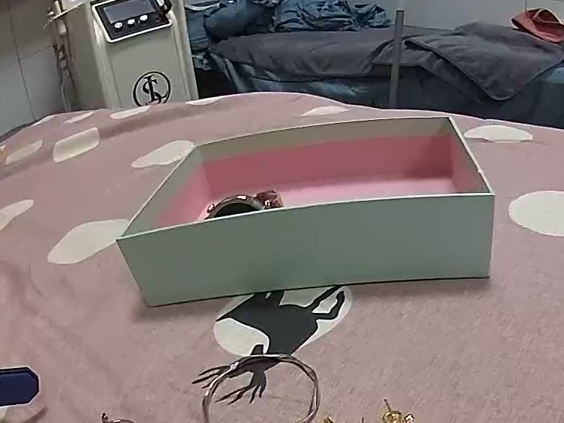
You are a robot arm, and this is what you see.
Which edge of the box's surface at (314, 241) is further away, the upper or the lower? Lower
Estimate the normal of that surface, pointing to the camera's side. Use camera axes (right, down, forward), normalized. [-0.15, 0.45, -0.88]
